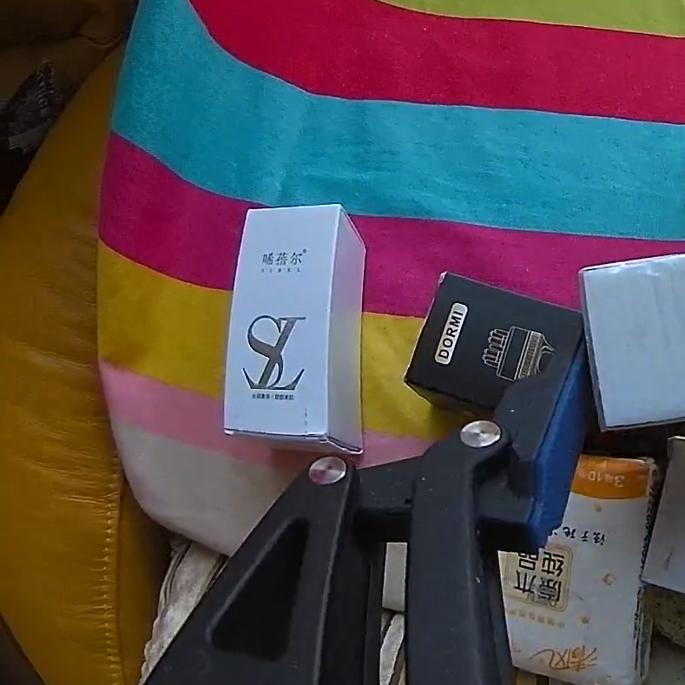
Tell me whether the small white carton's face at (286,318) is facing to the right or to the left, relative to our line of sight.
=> left
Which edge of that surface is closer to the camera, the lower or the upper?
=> lower
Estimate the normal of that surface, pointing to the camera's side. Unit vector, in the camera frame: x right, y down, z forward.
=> (-0.34, -0.29, -0.89)
